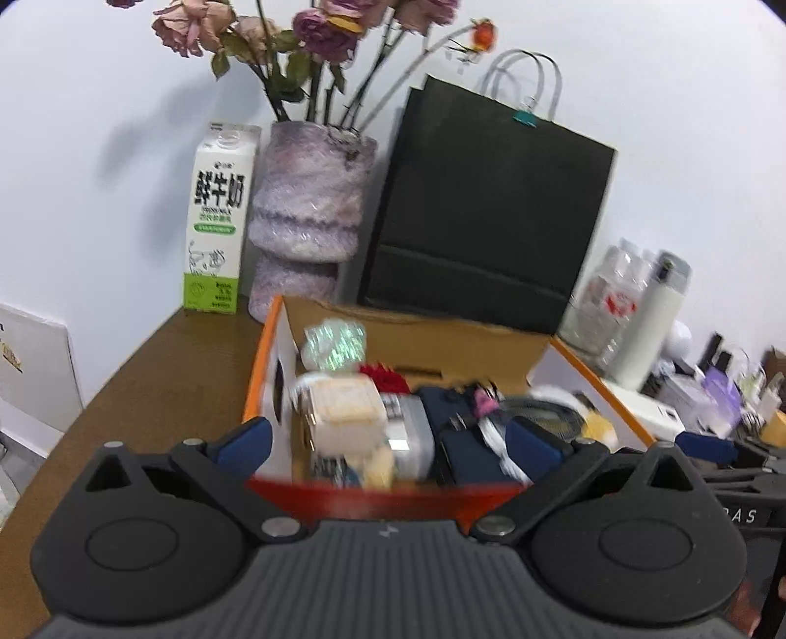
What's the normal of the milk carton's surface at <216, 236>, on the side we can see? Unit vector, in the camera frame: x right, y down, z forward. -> (0.26, 0.43, -0.87)
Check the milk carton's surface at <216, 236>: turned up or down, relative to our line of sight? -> Down
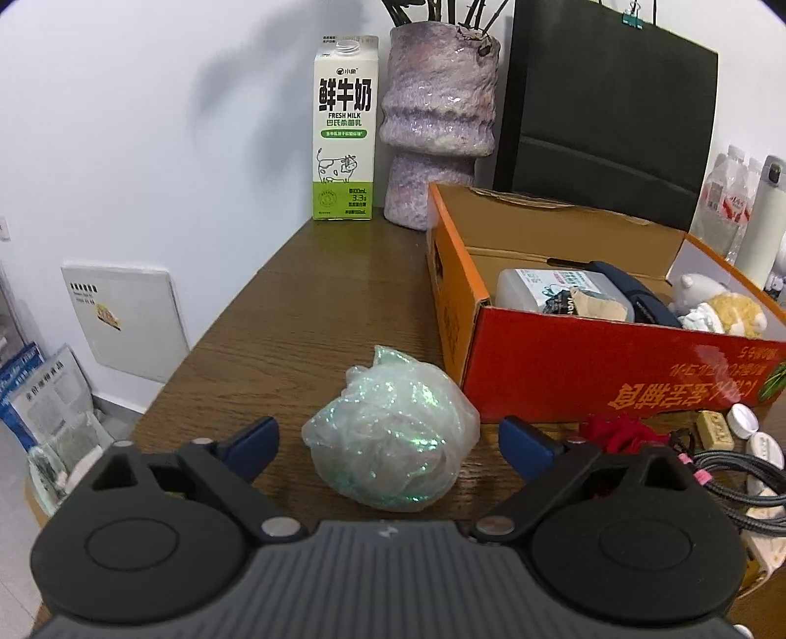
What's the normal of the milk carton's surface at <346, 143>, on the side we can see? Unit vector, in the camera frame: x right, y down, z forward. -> (0.08, 0.55, -0.83)
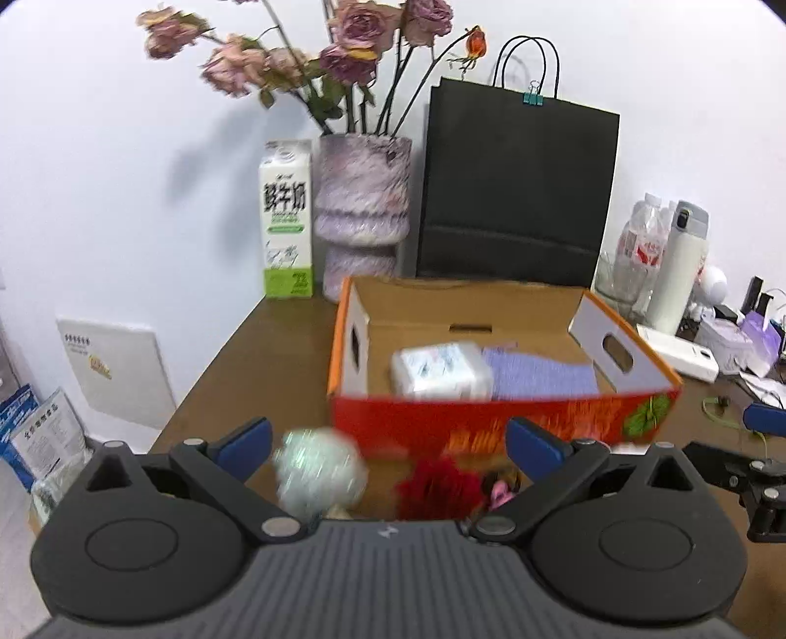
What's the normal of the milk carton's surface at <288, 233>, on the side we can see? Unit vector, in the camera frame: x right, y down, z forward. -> (0.15, 0.46, -0.88)
